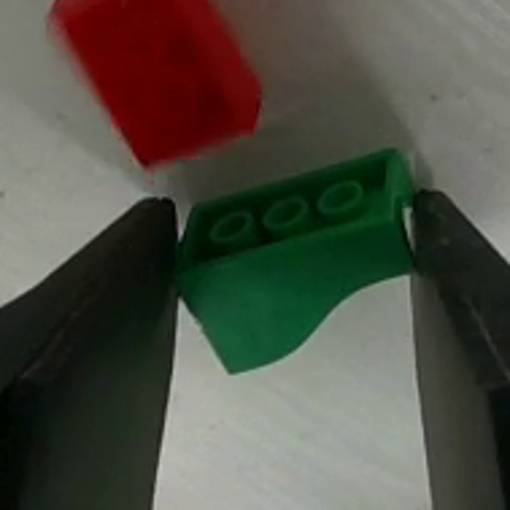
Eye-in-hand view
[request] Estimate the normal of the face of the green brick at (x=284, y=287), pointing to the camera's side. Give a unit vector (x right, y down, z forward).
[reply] x=-0.08, y=0.67, z=-0.74
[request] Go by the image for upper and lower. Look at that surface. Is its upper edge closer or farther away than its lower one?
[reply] Closer
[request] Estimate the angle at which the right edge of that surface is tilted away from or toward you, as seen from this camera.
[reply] 4 degrees toward me
